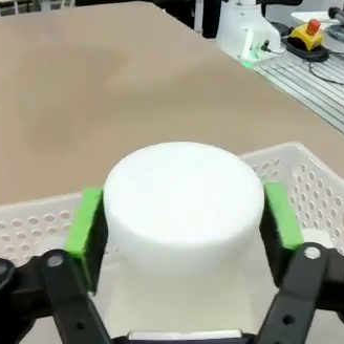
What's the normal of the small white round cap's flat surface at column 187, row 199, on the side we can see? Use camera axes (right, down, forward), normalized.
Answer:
(-0.03, -0.82, -0.57)
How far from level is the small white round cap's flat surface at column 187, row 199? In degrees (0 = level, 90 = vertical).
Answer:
5 deg.
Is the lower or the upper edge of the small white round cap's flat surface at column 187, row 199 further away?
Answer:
Upper.
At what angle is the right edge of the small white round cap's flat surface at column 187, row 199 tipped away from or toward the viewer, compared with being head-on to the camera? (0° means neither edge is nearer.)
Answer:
Toward by 1 deg.
